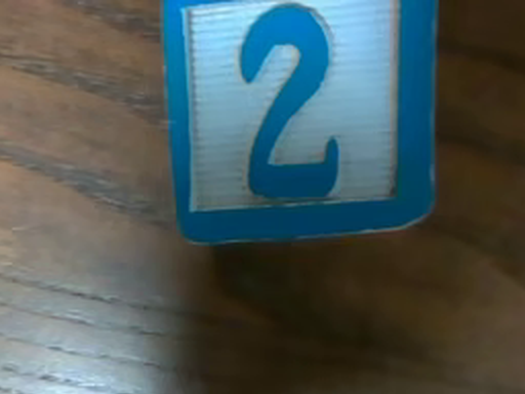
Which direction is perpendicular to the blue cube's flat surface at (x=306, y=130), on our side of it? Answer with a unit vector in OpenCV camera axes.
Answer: [0.05, 0.01, -1.00]
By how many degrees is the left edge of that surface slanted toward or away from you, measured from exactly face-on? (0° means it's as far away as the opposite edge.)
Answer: 6 degrees toward me.
